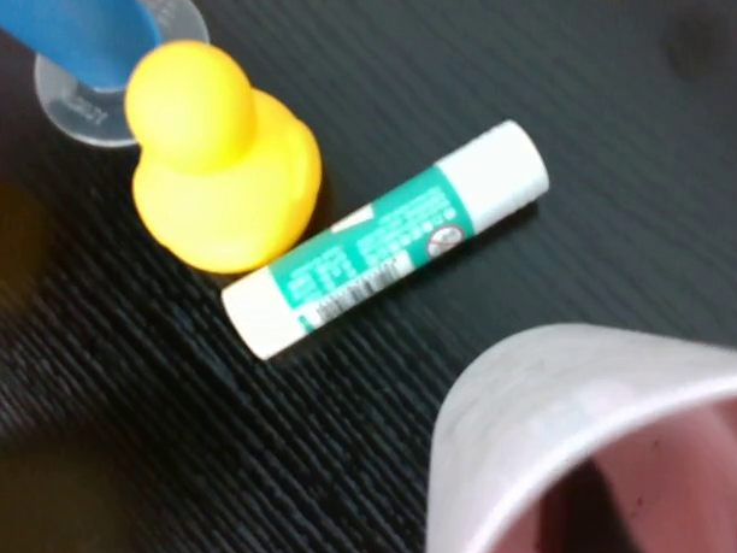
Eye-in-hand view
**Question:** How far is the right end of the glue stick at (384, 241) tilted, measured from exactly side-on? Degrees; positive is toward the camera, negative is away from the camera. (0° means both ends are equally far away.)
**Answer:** -8

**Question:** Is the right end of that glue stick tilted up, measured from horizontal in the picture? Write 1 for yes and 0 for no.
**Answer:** 1

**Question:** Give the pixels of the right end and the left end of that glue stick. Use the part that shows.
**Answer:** (535, 147) and (237, 331)

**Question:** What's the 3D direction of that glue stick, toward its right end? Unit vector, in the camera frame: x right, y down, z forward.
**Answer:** x=0.85, y=-0.52, z=0.09

